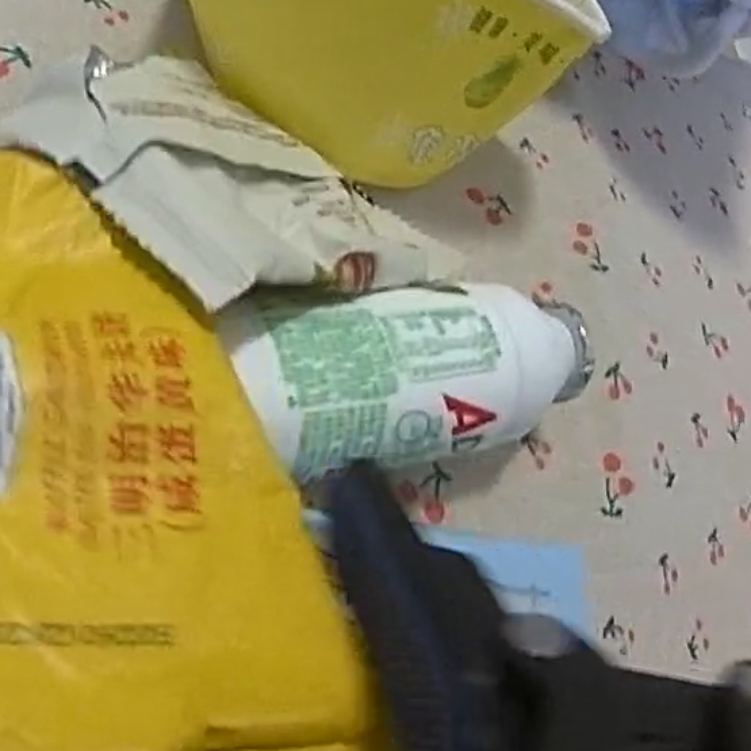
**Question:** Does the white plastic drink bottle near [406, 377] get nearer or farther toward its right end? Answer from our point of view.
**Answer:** farther

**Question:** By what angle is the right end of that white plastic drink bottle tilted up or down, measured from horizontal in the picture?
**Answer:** up by 4°

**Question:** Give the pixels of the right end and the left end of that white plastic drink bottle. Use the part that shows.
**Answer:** [591, 363] and [220, 387]

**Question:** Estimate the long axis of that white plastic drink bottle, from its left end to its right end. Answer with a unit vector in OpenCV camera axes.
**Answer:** x=0.81, y=-0.04, z=0.58

